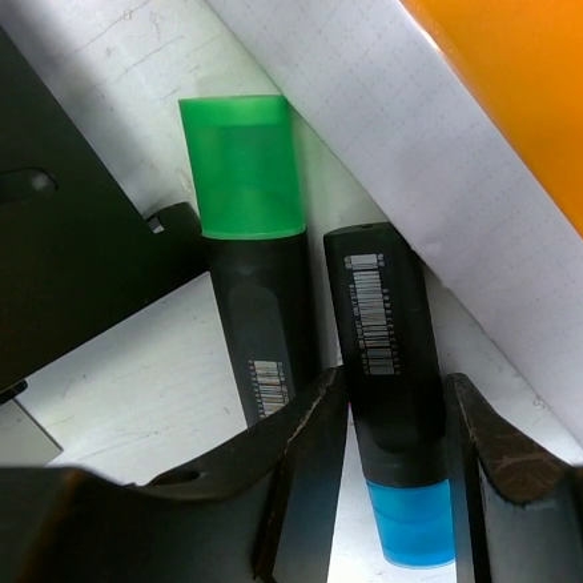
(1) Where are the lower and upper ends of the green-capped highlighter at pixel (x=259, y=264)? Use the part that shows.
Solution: (x=286, y=418) and (x=231, y=97)
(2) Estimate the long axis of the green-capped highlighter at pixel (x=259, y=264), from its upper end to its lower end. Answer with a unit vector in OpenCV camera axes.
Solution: (0.14, 0.96, 0.26)
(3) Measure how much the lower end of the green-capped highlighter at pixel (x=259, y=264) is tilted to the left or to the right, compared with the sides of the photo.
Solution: 10° to the right.
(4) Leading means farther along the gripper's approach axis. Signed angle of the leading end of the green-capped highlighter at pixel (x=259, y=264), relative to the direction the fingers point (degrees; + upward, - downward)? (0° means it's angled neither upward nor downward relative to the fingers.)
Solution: 59
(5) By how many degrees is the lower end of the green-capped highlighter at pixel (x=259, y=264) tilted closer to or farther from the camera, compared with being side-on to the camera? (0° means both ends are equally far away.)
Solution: 13° farther from the camera.
